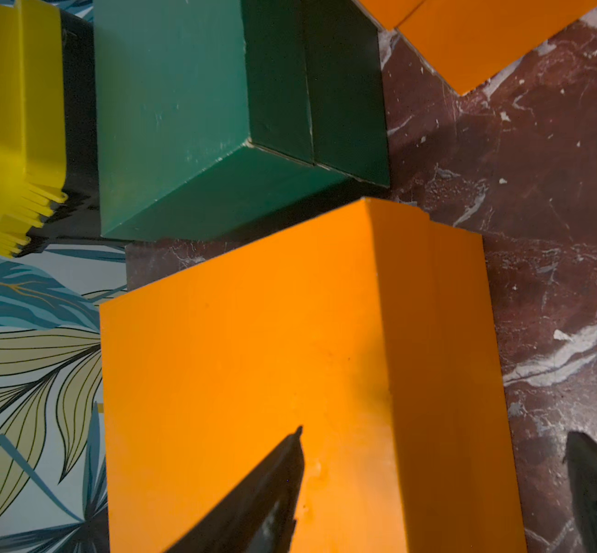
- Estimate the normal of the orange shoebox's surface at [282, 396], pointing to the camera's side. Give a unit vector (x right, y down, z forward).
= x=-0.80, y=0.03, z=-0.60
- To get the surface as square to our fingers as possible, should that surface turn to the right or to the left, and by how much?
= Turn it right by 32°.
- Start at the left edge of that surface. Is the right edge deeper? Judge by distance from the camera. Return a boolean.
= False
